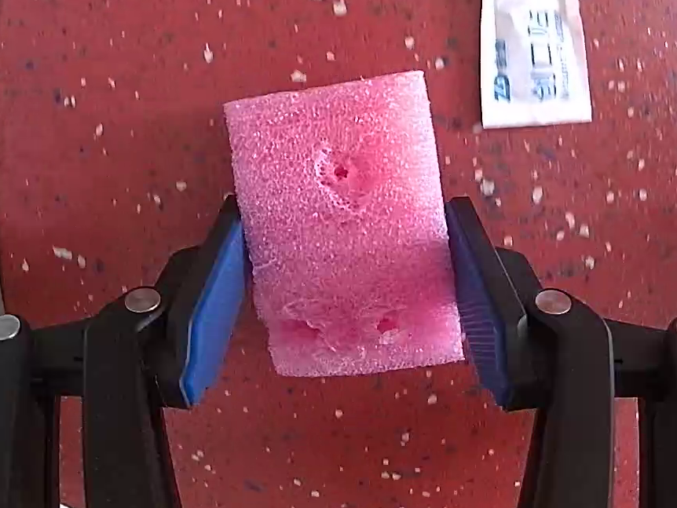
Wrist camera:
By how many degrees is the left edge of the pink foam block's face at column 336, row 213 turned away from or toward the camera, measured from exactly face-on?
5° away from the camera
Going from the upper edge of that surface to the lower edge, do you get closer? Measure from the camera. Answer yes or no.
no
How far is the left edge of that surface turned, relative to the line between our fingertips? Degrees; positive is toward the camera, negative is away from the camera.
-4
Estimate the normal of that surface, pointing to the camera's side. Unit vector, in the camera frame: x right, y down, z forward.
x=-0.08, y=0.25, z=-0.96
